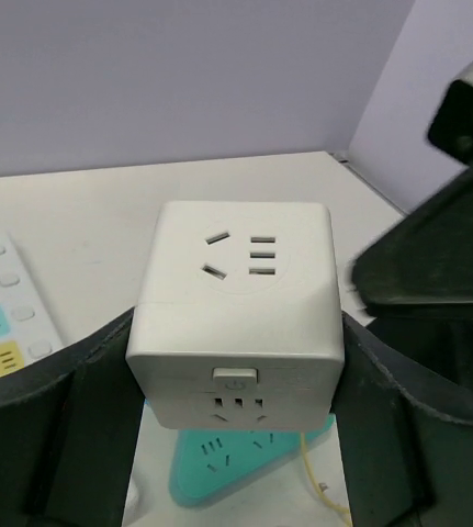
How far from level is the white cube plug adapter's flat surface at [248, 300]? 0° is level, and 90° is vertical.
19 degrees
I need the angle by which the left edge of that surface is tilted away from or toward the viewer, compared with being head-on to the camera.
1 degree away
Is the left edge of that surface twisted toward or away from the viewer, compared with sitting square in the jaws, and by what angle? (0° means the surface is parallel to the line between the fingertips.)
0 degrees
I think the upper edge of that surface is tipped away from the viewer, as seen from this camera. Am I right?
yes
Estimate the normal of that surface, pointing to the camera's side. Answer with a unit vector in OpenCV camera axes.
x=-0.04, y=-0.61, z=-0.79
